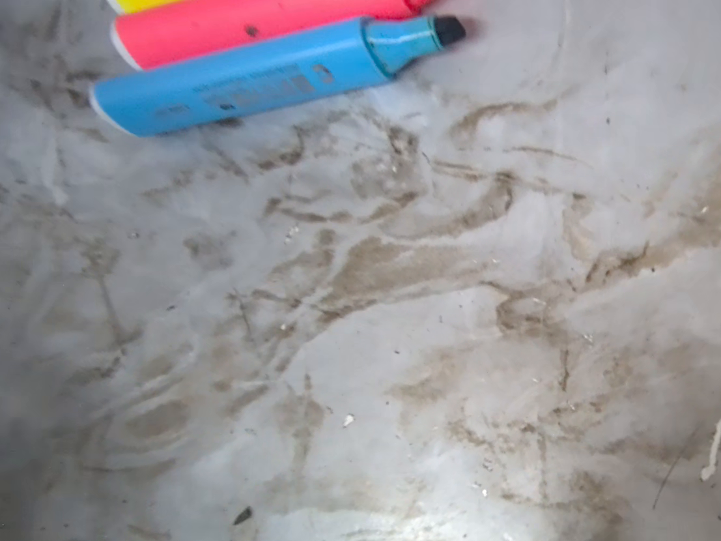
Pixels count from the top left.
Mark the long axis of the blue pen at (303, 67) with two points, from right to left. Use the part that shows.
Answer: (463, 26) and (102, 118)
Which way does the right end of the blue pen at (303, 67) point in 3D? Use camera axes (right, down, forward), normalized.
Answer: (0.78, -0.18, -0.60)
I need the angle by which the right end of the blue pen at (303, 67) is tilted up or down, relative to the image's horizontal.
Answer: 14 degrees up
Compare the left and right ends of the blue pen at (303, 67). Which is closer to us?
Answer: right
